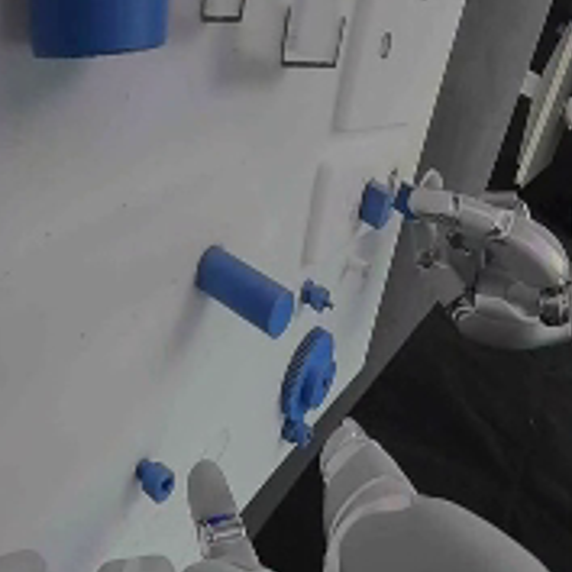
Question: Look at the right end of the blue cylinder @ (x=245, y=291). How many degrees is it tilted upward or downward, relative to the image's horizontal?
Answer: 35 degrees down

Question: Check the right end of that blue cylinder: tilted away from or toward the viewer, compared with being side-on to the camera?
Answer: toward

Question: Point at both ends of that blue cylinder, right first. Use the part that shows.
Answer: (x=290, y=322) and (x=200, y=259)

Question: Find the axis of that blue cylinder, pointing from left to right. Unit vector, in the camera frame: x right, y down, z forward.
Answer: x=0.77, y=0.43, z=-0.48

